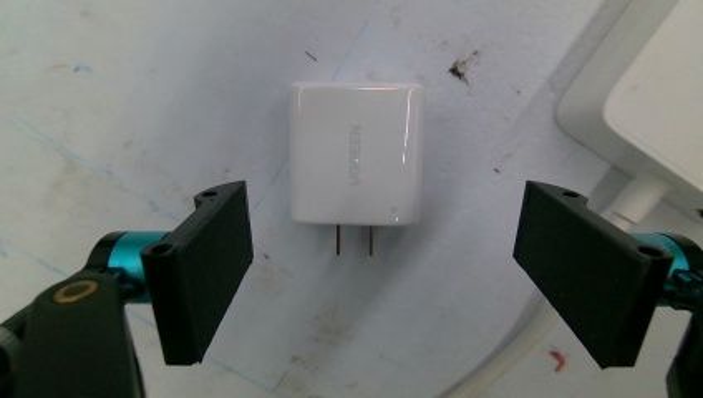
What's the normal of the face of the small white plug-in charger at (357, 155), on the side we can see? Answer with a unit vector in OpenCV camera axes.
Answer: x=-0.05, y=0.13, z=-0.99
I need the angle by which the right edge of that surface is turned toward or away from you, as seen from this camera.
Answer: Toward by 2°.
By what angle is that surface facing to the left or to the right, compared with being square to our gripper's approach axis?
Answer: Left by 3°.
